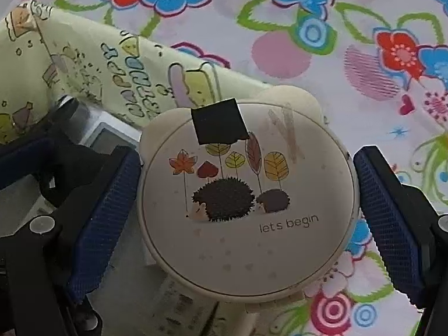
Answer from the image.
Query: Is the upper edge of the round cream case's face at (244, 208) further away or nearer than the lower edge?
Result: further away
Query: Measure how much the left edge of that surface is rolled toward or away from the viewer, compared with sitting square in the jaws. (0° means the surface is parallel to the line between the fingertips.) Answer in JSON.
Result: {"direction": "away", "degrees": 5}
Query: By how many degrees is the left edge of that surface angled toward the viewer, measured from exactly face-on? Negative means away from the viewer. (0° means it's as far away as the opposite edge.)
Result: -6
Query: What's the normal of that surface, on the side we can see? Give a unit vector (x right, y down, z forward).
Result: [-0.14, -0.41, -0.90]
